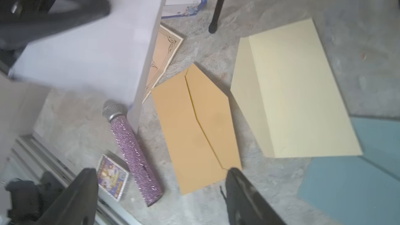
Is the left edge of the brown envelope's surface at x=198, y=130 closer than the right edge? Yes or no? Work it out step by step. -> Normal (right, down, forward): [-0.34, -0.16, -0.93]
Result: no
